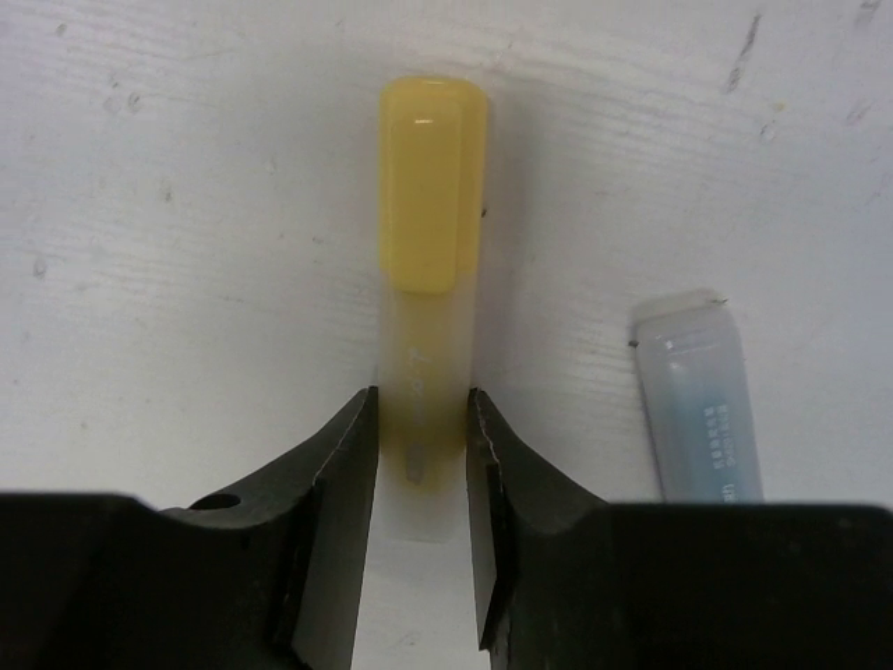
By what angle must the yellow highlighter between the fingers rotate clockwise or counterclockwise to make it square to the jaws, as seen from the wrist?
Turn it counterclockwise by 4 deg.
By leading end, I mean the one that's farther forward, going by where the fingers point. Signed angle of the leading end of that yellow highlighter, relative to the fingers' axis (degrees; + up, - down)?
62
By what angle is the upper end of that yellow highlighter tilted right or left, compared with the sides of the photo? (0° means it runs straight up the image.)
Right by 3 deg.
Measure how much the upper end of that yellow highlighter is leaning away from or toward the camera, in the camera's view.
Toward by 20 deg.
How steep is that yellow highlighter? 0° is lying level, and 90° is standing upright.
3 deg.
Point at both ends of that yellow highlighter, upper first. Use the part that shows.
[438, 77] and [417, 493]
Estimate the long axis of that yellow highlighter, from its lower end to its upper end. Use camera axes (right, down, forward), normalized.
x=0.06, y=-0.93, z=-0.37
